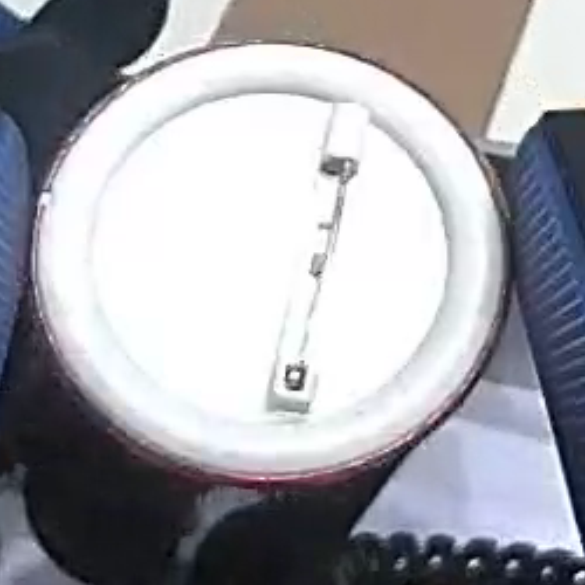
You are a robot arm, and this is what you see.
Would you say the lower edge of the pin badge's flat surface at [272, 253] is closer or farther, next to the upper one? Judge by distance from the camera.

Closer.

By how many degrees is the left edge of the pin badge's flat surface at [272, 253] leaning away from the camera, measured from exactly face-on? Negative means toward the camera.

-1

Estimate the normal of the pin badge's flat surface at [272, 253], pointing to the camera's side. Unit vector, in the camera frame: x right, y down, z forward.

x=0.02, y=-0.38, z=-0.92

